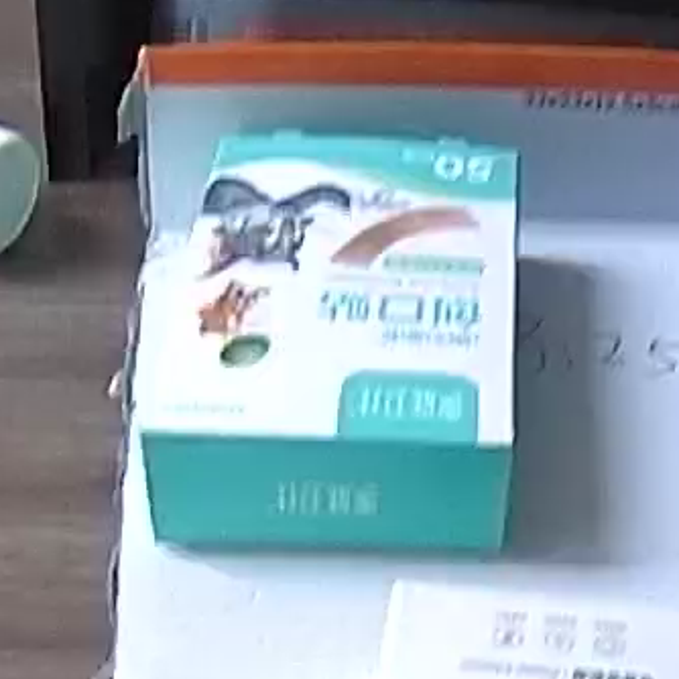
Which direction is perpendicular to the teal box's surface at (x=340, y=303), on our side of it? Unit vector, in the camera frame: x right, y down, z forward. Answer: [0.00, -0.76, -0.65]
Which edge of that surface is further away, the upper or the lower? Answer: The upper edge
